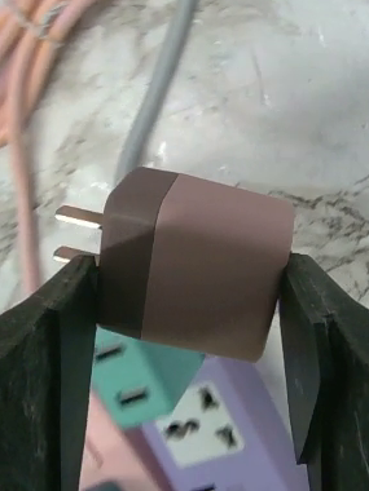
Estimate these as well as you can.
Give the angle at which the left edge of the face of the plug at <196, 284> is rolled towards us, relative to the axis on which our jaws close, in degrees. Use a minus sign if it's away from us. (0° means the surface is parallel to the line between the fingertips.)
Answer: -7
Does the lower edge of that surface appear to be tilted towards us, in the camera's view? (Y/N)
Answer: N
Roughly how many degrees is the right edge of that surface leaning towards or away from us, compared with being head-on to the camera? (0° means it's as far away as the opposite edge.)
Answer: Towards by 9°.
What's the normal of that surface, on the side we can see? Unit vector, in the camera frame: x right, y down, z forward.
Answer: (-0.16, 0.42, -0.90)
